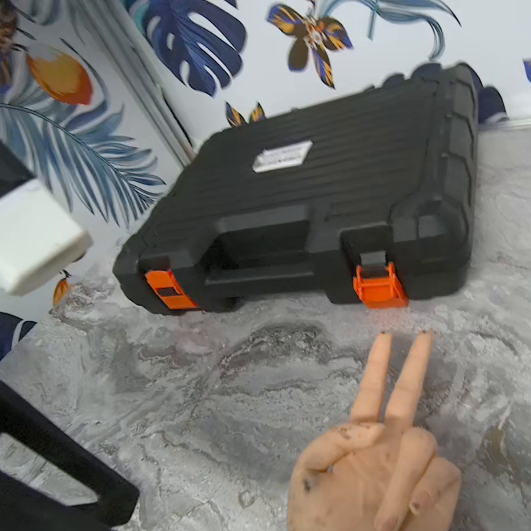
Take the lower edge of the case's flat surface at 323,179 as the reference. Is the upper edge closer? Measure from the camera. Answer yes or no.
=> no
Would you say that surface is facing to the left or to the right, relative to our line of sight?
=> left
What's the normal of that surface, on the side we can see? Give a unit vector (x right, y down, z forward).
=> x=-0.44, y=-0.72, z=-0.54
